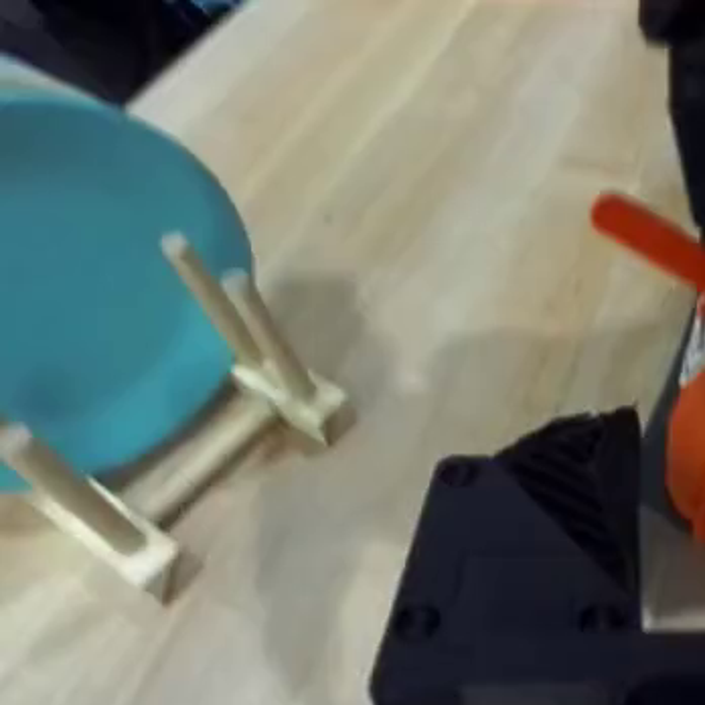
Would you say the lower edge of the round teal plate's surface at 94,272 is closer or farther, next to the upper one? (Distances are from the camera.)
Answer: farther
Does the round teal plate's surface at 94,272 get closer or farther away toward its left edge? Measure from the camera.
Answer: closer
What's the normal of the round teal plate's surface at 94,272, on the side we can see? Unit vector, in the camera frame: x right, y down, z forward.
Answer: [0.57, 0.37, -0.73]
